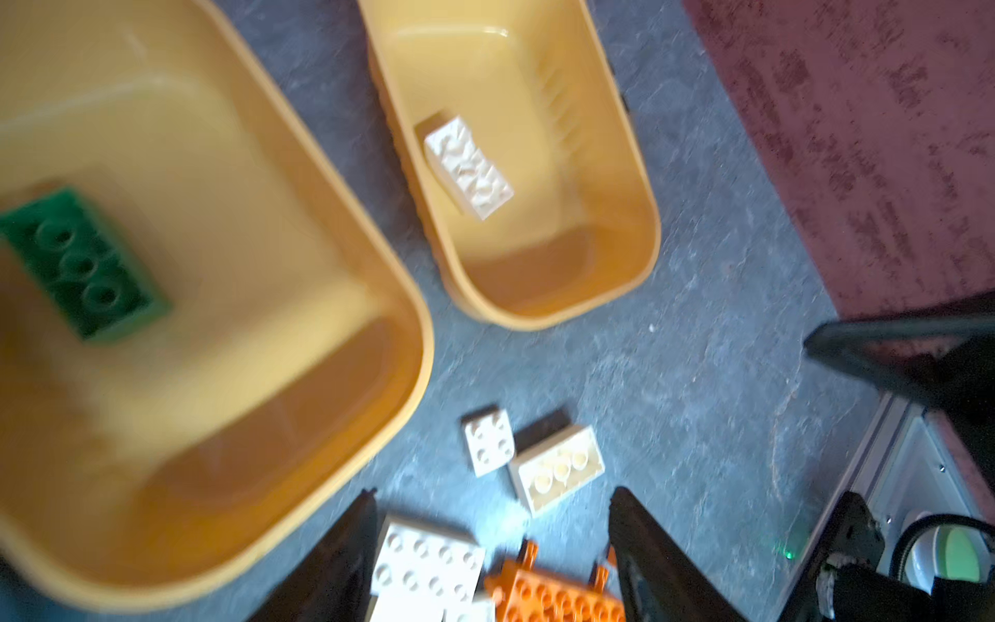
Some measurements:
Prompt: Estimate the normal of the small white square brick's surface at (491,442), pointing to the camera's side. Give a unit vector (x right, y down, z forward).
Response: [0.35, -0.15, -0.92]

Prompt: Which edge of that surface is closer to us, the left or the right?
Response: Left

